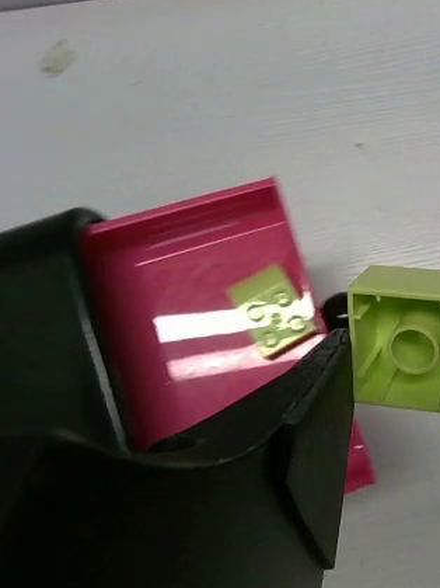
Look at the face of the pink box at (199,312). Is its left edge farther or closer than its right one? farther
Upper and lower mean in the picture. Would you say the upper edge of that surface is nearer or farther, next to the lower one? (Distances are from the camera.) farther
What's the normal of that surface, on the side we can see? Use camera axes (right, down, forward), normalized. [-0.23, -0.18, -0.96]
